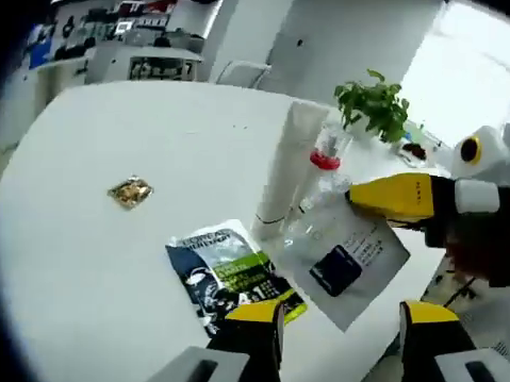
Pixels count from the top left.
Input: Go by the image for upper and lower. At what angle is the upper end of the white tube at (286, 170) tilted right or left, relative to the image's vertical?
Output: 19° right.
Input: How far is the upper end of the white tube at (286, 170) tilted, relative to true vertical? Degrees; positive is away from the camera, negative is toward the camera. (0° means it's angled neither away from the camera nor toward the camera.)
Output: 2
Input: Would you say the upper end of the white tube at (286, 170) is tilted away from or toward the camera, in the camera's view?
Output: Toward.
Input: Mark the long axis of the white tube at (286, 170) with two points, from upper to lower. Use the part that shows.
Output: (313, 101) and (264, 241)
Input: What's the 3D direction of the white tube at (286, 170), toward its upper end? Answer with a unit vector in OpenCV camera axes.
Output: x=0.22, y=-0.82, z=-0.53
